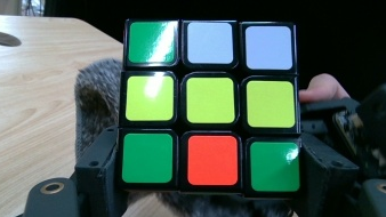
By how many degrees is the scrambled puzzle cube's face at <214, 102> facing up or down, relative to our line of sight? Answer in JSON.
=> {"direction": "up", "degrees": 14}
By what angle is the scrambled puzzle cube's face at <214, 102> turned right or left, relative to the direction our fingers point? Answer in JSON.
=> {"direction": "left", "degrees": 2}
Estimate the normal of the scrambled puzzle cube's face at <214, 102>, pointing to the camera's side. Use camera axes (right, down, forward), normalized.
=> x=0.03, y=-0.21, z=-0.98
